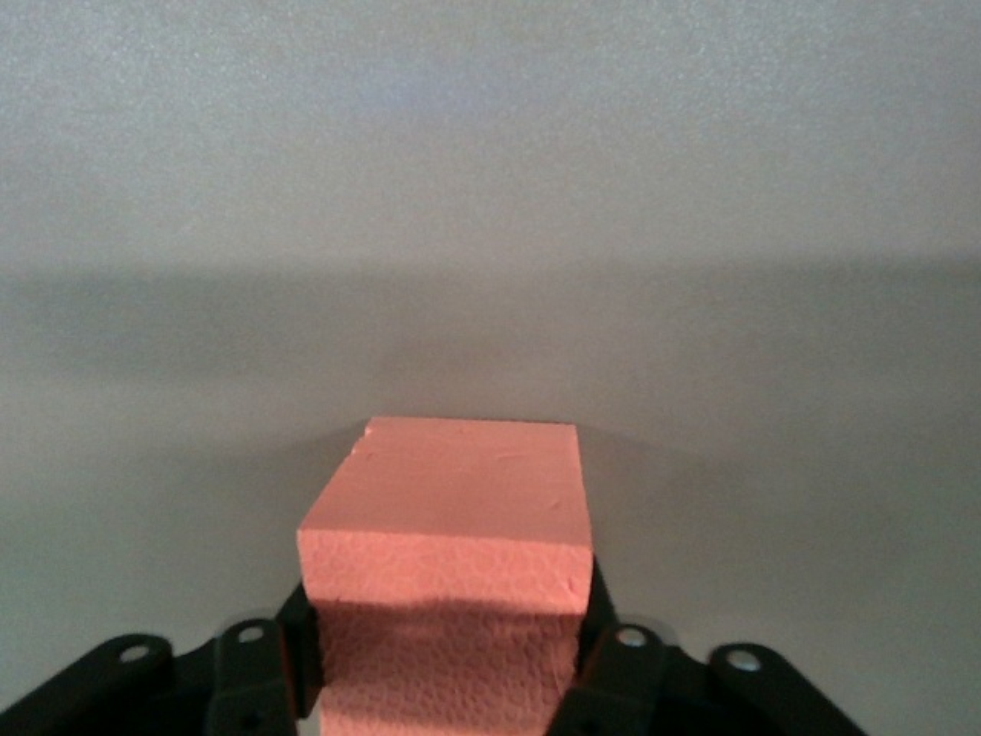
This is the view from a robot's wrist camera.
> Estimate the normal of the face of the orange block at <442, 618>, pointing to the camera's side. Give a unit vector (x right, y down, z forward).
x=-0.04, y=0.30, z=-0.95
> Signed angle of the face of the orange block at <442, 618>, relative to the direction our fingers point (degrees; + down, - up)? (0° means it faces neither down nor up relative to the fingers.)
13
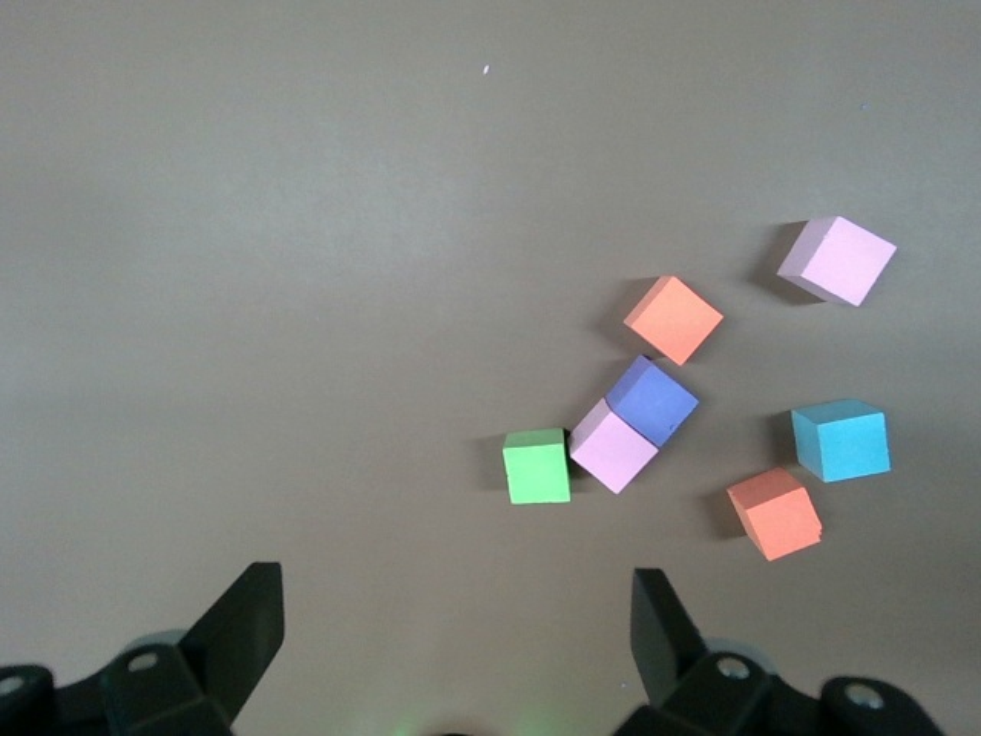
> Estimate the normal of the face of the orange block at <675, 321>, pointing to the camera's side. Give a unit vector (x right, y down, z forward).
x=-0.09, y=0.15, z=-0.98
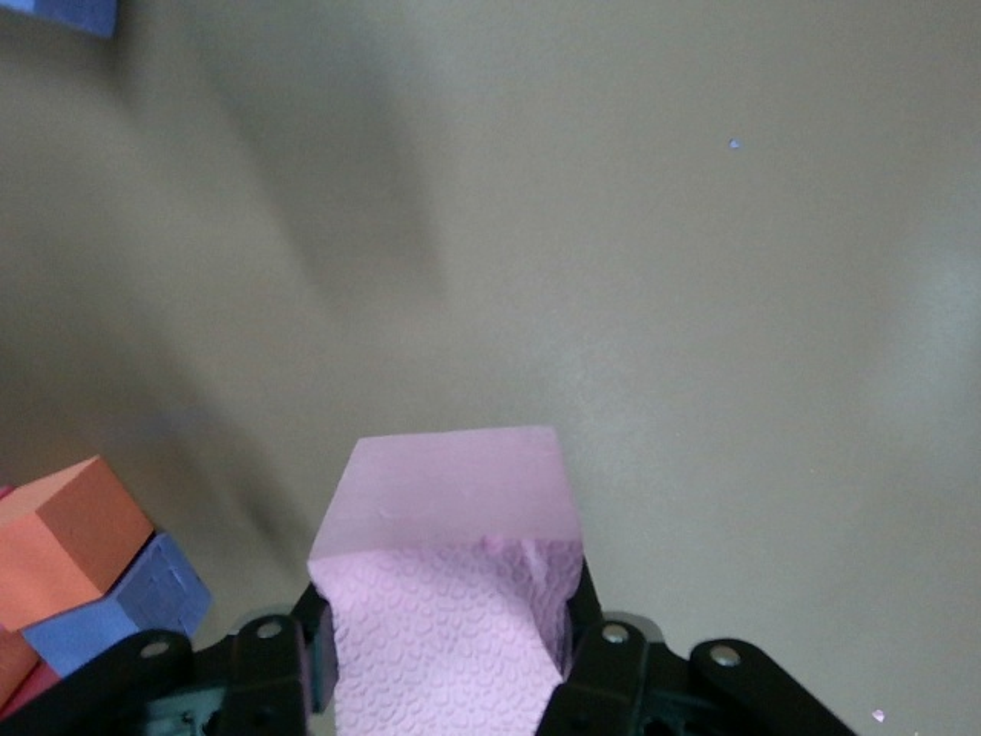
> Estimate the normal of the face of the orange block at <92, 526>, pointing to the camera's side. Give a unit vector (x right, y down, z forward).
x=0.92, y=-0.38, z=-0.08
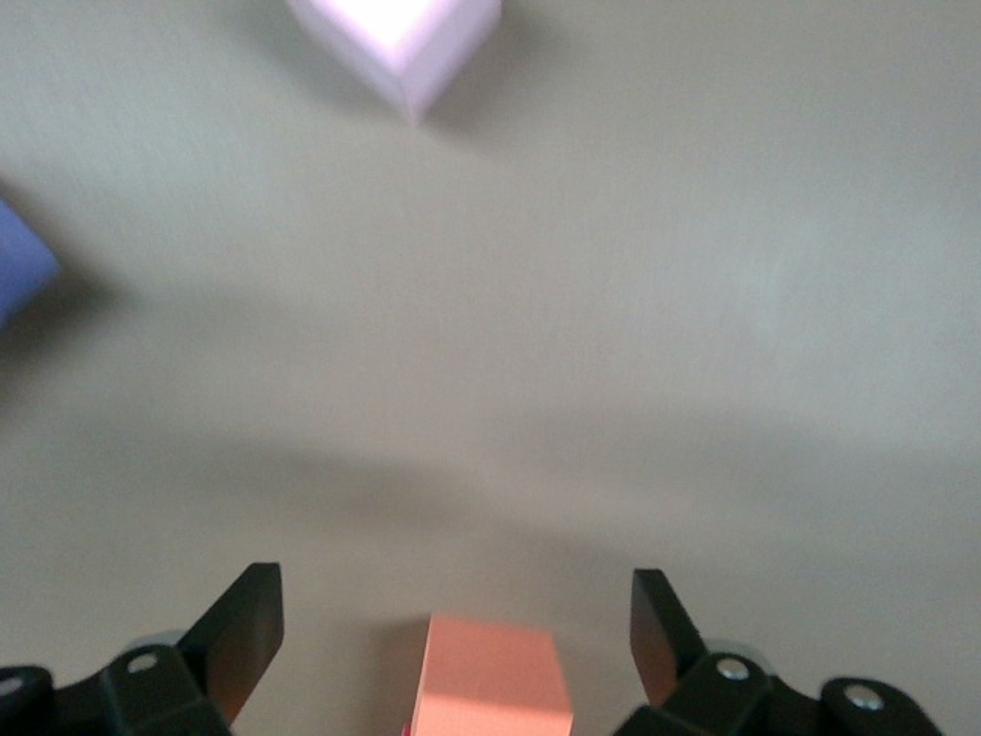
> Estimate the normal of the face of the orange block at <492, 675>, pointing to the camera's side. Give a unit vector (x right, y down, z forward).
x=0.17, y=-0.98, z=-0.12
